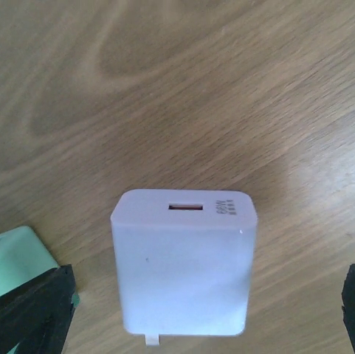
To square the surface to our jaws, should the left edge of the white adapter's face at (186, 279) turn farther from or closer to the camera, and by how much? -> turn it farther from the camera by 2 degrees
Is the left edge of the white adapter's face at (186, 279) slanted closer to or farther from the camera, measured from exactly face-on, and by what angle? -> farther from the camera by 2 degrees
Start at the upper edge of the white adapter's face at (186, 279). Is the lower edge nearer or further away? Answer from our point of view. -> further away
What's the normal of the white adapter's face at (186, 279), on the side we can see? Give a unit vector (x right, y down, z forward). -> (-0.05, 0.37, -0.93)
